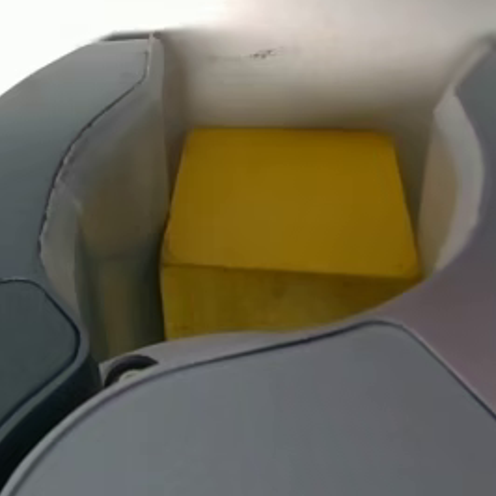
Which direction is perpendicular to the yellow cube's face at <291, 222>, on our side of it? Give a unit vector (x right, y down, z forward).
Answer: x=0.02, y=-0.66, z=-0.75
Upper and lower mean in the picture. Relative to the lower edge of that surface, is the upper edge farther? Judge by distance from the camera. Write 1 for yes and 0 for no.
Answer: 1
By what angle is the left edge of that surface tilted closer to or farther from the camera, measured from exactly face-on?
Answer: closer by 5°
